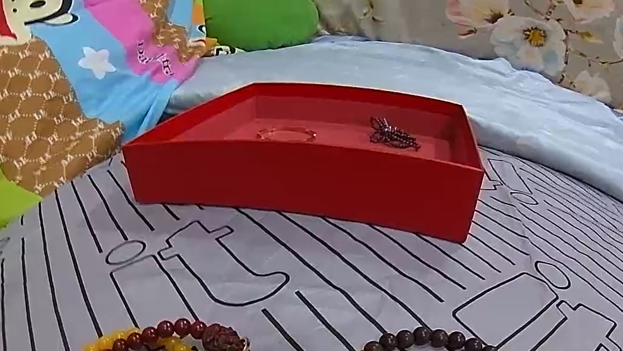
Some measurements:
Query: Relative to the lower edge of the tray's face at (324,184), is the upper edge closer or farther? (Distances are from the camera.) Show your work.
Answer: Normal (right, down, forward): [-0.27, 0.39, -0.88]
Result: Closer
